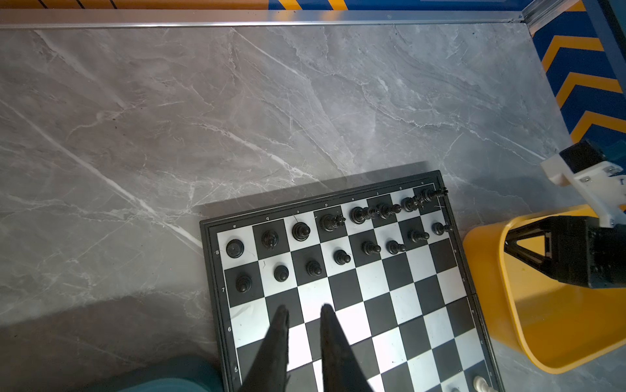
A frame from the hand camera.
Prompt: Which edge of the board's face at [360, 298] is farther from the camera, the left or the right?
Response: The right edge.

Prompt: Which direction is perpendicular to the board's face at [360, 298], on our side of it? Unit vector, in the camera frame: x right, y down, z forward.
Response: (0.26, -0.17, -0.95)

